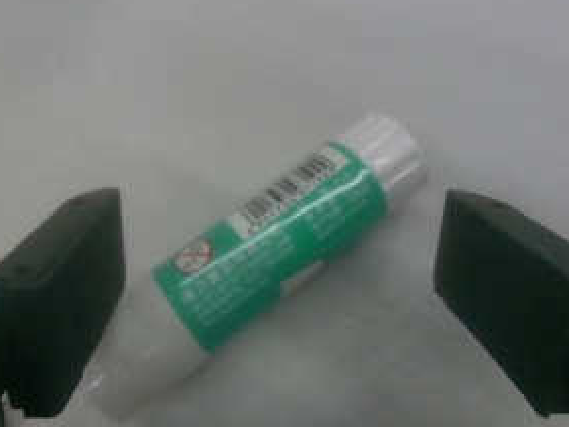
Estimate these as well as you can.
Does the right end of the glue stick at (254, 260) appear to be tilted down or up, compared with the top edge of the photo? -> Up.
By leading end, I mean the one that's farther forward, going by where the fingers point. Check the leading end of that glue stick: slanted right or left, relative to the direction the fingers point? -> Right.
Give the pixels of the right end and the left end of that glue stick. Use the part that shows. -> (412, 138) and (86, 391)
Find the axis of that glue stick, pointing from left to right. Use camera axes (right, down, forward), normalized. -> x=0.78, y=-0.60, z=0.19
